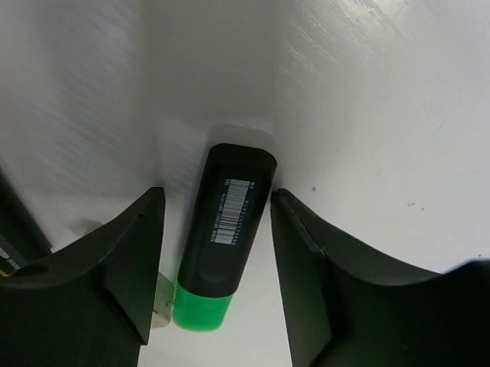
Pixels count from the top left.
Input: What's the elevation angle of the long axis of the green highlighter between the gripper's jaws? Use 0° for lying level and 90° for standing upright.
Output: 6°
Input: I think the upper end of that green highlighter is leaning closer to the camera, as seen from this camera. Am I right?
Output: Yes
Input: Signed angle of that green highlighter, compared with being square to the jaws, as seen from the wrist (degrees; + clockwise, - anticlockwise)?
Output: 12
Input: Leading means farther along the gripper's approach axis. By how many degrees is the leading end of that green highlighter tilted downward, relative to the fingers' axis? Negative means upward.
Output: -73
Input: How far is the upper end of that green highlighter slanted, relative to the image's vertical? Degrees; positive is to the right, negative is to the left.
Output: 16
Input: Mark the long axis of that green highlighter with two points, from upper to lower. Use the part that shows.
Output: x=246, y=145 and x=193, y=331
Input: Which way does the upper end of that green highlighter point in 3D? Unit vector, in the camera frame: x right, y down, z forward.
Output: [0.23, -0.77, -0.60]
